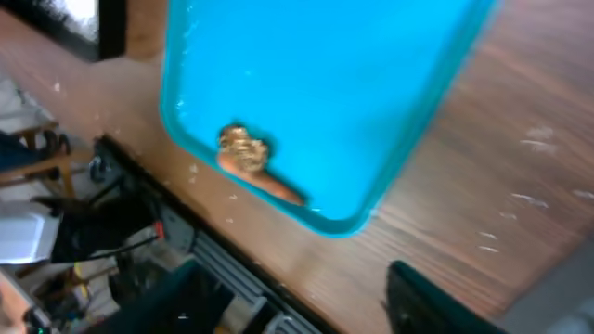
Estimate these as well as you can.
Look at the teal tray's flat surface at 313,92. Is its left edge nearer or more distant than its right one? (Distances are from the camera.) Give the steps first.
Normal (right, down, forward): [-0.48, 0.32, -0.82]
Result: More distant.
